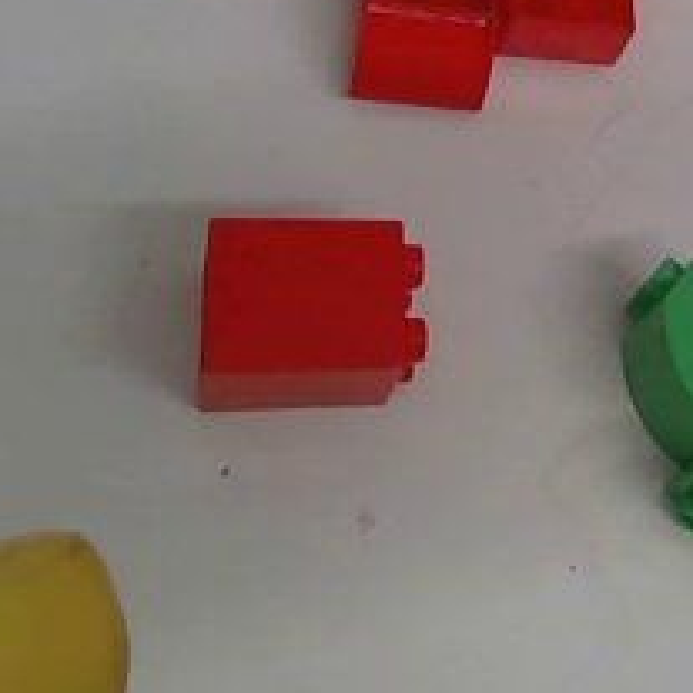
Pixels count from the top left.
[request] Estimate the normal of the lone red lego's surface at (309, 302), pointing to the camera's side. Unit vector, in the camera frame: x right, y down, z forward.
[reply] (0.11, -0.23, -0.97)
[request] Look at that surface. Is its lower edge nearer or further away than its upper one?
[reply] nearer
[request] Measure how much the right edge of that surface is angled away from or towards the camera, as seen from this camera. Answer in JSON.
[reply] {"direction": "away", "degrees": 5}
